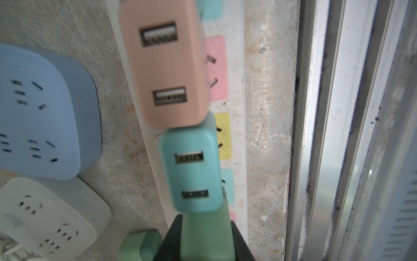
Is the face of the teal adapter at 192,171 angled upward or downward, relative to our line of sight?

down

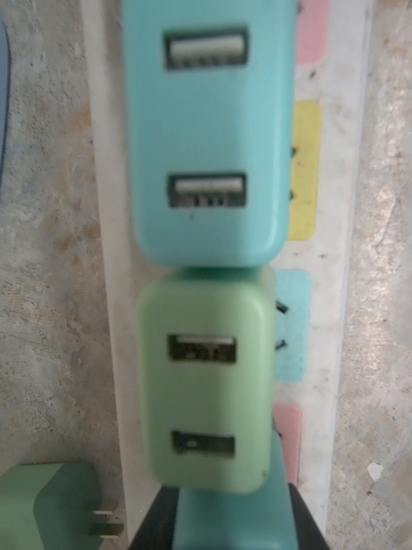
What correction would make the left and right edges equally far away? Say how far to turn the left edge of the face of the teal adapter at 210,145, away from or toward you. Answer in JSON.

{"turn": "toward", "degrees": 8}

